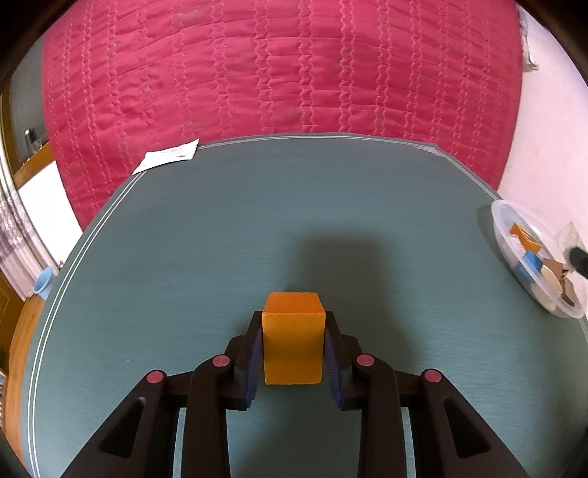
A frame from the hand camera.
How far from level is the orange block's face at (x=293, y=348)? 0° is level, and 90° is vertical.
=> 51°
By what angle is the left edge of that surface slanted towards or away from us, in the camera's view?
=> 1° towards
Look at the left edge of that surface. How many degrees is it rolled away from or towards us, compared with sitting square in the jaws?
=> 0°
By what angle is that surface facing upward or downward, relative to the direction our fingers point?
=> 8° up
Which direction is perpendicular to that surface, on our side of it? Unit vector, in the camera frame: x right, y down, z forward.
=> [0.01, 0.04, -1.00]
